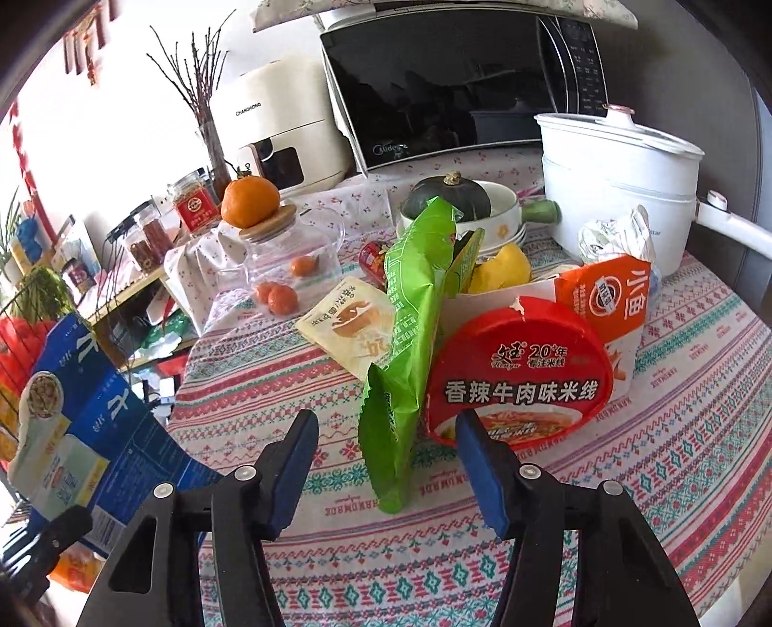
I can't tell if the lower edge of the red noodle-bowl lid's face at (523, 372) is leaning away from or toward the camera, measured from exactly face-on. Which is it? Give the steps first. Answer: Normal (right, down, forward): x=-0.18, y=0.46, z=-0.87
Result: away
